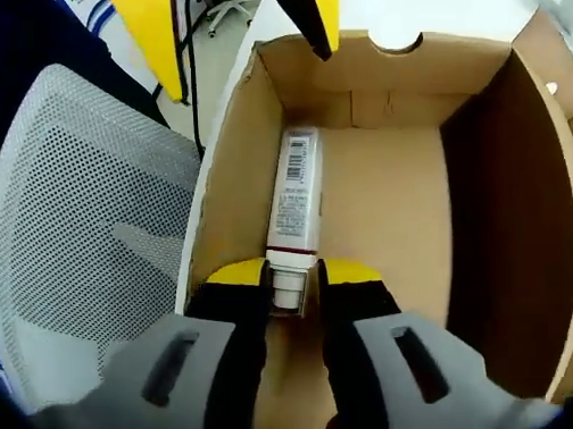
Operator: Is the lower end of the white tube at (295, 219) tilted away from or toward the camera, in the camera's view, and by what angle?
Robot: 8 degrees toward
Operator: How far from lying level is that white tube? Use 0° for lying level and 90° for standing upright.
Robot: 3 degrees
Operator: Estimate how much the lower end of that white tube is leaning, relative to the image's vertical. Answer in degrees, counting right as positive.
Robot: -6
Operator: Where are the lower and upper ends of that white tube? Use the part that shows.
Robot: (285, 311) and (304, 126)
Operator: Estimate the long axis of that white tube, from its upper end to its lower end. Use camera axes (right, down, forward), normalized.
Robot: [-0.11, 0.98, -0.14]
